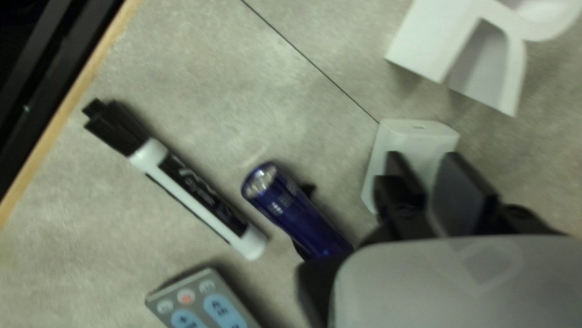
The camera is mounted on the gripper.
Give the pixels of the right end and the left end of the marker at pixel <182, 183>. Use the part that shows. <262, 253> and <90, 102>
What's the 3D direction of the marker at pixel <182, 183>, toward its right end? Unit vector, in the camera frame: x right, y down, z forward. [0.58, 0.67, 0.47]
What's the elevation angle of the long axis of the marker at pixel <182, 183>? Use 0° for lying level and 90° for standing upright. 1°
